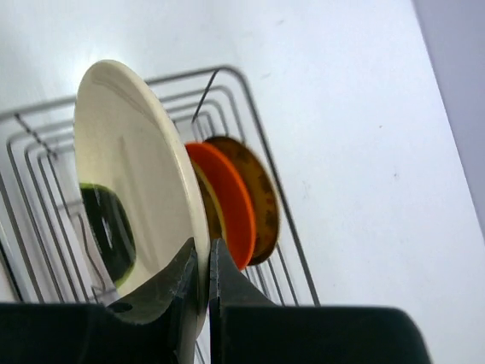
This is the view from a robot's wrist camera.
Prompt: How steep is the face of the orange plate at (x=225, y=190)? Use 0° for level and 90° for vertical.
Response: 61°

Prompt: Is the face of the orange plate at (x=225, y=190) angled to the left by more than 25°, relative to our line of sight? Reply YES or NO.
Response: YES

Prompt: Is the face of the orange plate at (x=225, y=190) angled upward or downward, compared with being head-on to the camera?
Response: downward

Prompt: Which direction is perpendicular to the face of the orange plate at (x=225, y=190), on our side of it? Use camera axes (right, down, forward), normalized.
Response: (-0.62, 0.14, -0.77)

